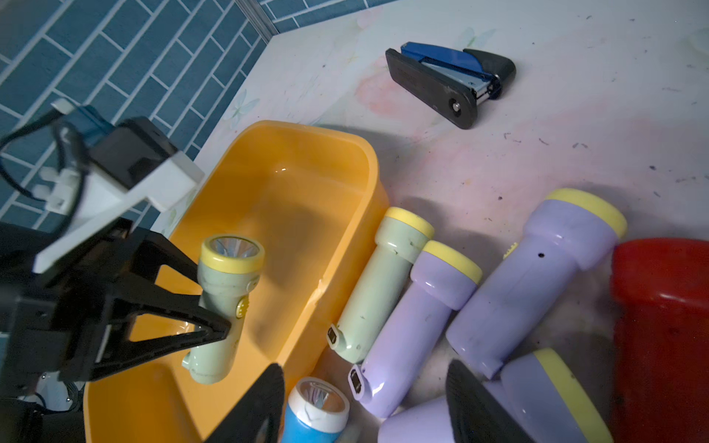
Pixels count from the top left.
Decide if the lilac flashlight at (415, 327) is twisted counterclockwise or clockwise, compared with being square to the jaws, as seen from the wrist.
Clockwise

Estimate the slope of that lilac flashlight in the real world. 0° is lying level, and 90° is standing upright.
5°

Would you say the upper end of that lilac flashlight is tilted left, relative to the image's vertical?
No

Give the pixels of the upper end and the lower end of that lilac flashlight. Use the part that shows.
(457, 251) and (367, 411)

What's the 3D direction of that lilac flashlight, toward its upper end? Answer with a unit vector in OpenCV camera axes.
x=0.53, y=-0.85, z=0.05

